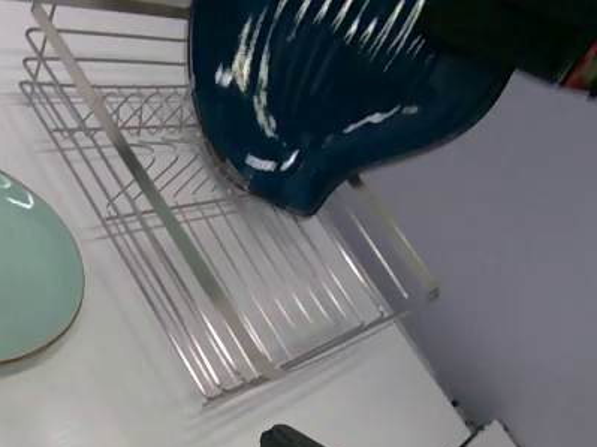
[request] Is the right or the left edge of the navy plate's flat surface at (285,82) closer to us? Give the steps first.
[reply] Normal (right, down, forward): (0.36, -0.03, -0.93)
Result: left
